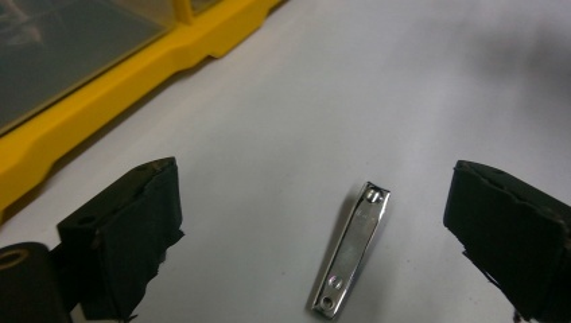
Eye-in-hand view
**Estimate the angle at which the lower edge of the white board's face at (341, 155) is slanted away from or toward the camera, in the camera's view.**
37° toward.

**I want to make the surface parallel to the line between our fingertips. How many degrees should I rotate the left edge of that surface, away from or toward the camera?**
Turn it 4° away from the camera.

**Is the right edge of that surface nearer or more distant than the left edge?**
More distant.

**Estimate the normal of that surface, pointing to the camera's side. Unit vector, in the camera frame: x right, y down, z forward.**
(0.07, -0.58, -0.81)

